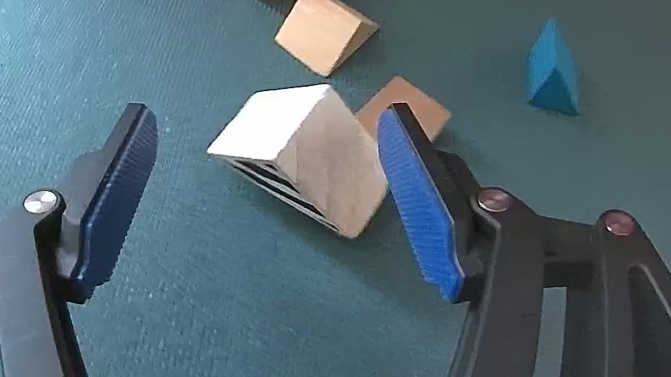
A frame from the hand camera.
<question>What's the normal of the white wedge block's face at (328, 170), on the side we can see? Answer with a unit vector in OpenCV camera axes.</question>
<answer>(0.68, 0.30, -0.67)</answer>
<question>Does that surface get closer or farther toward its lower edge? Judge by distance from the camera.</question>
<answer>farther</answer>
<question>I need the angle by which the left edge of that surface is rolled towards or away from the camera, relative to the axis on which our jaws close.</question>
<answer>towards the camera by 34°</answer>
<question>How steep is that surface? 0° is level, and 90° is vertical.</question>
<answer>53°</answer>
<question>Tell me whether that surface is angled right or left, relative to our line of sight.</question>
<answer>right</answer>
